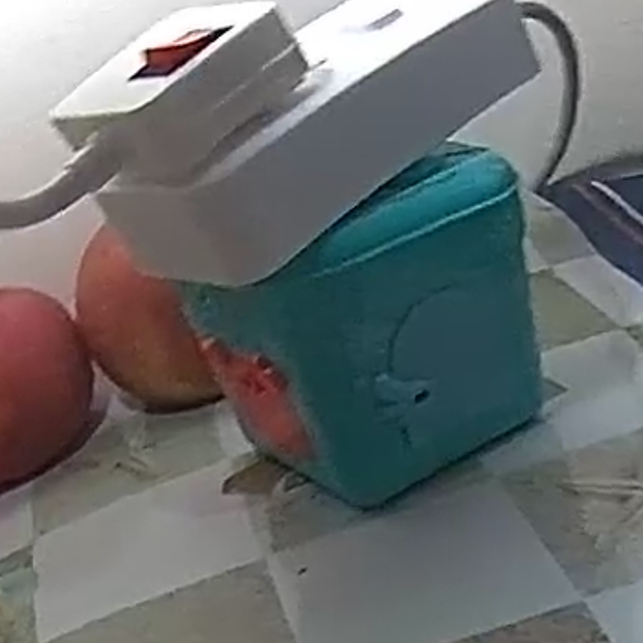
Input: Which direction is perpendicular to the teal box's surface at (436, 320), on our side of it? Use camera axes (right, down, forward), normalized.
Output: [0.54, 0.28, -0.79]
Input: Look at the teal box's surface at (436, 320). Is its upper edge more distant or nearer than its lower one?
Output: nearer
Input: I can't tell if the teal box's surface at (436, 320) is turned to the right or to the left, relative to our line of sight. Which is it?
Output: to the right
